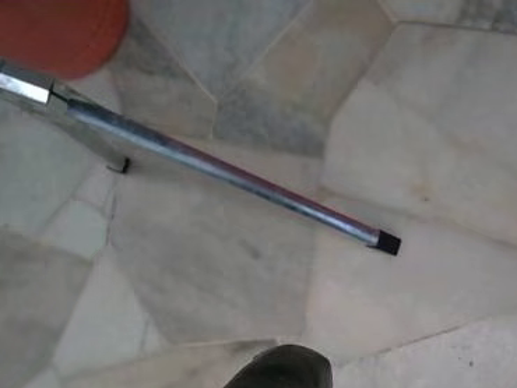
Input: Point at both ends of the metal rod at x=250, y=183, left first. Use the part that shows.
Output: x=64, y=102 and x=399, y=247
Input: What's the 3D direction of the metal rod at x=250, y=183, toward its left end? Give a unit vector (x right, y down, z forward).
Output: (-0.86, -0.35, -0.36)
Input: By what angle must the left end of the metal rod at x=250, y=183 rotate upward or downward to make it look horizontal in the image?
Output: turn it down by 23 degrees
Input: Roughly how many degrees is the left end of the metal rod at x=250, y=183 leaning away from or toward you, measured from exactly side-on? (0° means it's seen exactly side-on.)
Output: toward by 22 degrees
